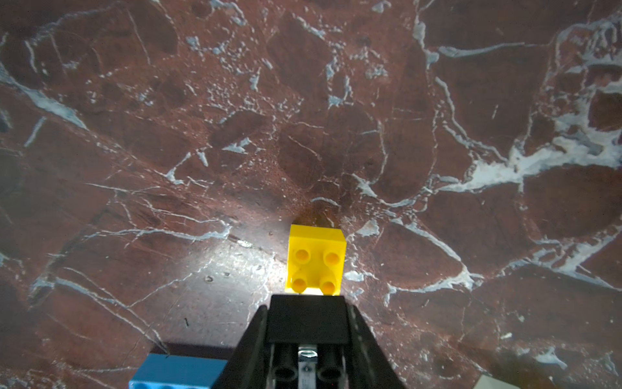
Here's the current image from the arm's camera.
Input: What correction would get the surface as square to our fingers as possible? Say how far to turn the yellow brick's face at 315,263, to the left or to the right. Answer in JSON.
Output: {"turn": "left", "degrees": 5}
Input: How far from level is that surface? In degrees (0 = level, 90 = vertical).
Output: 20°
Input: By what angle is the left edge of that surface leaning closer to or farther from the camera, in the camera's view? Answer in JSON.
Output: {"direction": "closer", "degrees": 6}
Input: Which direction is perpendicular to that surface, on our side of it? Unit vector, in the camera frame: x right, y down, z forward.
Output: (0.09, -0.13, -0.99)
